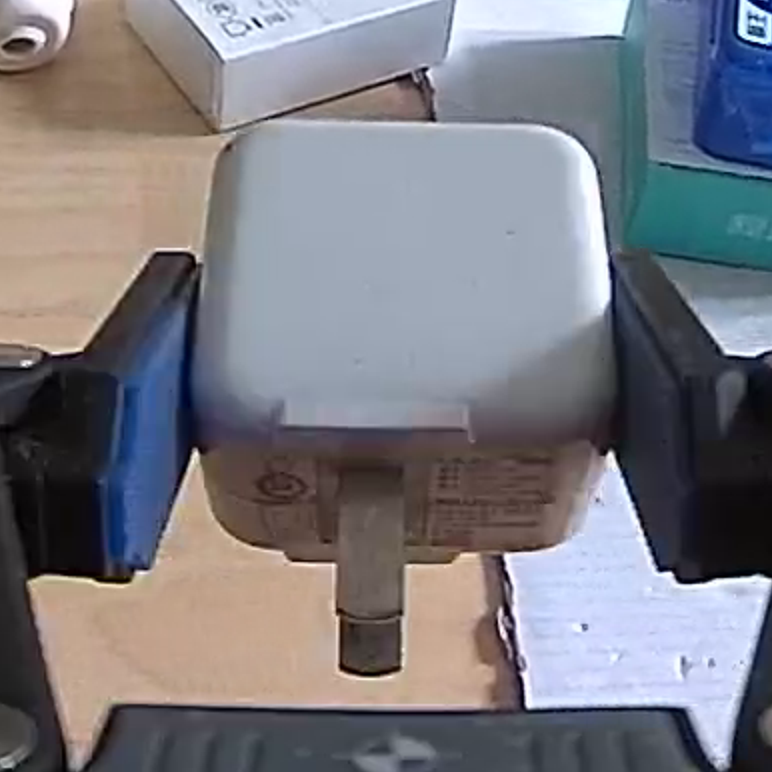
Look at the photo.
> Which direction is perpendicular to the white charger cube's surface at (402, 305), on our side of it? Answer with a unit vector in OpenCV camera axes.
x=0.04, y=-0.55, z=-0.84
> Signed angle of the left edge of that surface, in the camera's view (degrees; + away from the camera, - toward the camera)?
-3
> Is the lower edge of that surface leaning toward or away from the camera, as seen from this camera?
toward the camera
